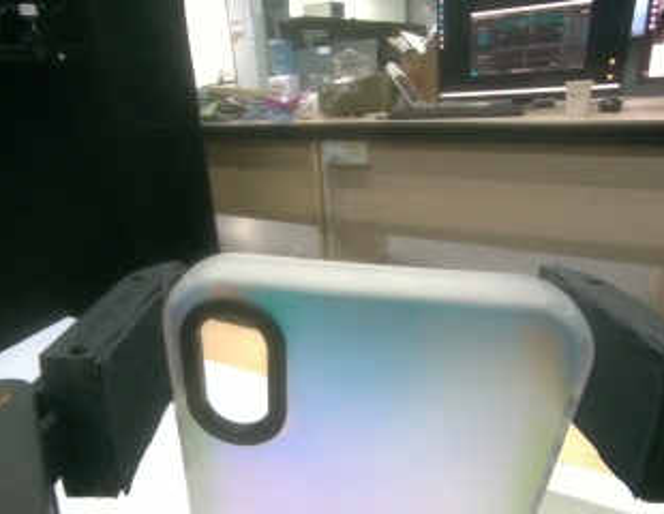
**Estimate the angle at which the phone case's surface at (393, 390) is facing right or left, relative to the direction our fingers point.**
left by 5 degrees

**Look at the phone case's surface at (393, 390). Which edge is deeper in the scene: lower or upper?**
the lower edge

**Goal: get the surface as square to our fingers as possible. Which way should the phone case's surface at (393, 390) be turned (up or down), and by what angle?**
turn it up by 3 degrees

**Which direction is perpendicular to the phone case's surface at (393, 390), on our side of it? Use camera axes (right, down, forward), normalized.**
[-0.05, 0.35, -0.94]

